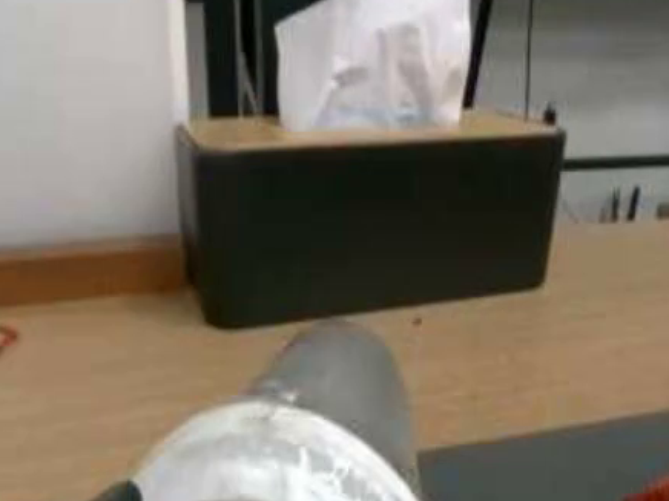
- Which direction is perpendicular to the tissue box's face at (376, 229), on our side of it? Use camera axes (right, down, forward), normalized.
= [0.32, 0.31, -0.89]
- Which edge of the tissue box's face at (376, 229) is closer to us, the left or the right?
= the left edge
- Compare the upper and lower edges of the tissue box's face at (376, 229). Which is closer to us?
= the upper edge
